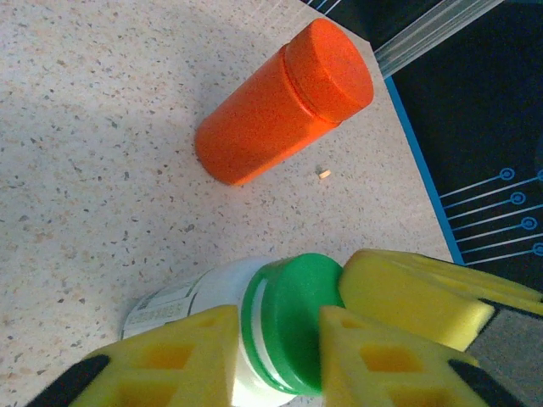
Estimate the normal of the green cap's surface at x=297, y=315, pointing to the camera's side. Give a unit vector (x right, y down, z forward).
x=0.63, y=-0.35, z=-0.69
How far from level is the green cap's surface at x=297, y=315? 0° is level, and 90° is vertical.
2 deg.
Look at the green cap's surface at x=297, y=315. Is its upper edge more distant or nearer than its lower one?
More distant.
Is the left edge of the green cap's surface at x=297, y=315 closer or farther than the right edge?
Closer.
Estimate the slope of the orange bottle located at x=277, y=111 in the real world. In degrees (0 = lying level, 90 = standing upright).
89 deg.
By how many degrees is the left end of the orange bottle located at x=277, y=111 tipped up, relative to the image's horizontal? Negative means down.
-38
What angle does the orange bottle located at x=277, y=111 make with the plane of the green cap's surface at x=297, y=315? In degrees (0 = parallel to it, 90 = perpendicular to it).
88 deg.
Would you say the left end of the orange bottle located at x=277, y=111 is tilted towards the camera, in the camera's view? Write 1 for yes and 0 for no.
0
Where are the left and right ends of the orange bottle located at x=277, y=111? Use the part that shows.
x=205, y=168 and x=356, y=49
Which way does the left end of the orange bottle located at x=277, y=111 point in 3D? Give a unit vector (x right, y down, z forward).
x=-0.66, y=0.35, z=0.66
